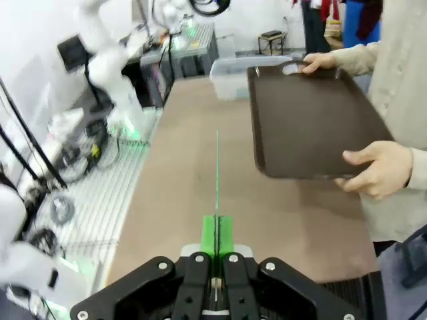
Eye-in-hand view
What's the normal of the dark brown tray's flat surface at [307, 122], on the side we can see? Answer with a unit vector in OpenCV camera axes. [-0.11, -0.69, -0.71]
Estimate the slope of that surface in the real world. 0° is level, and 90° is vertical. 2 deg
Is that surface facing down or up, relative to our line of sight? up
